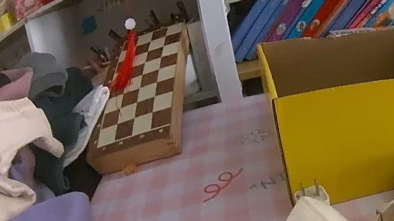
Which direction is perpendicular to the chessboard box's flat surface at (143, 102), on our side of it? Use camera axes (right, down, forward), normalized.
[-0.31, -0.63, -0.71]

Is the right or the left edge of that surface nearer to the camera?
Right.

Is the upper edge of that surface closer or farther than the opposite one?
Farther.

